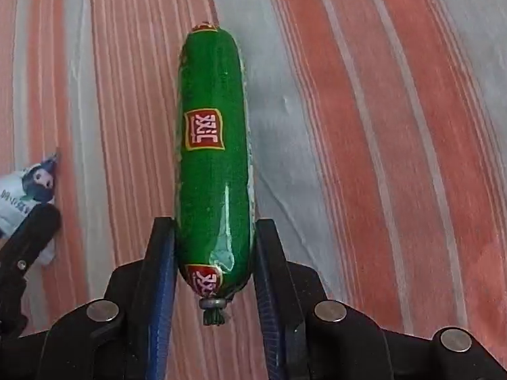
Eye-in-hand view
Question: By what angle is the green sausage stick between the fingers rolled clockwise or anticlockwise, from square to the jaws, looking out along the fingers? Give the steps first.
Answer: Ends: upper [208, 24]; lower [218, 324]
Axis, lower to upper (right, down, forward): [-0.07, -0.94, 0.32]
Fingers: [-0.10, -0.40, 0.91]
Result: Anticlockwise by 2 deg

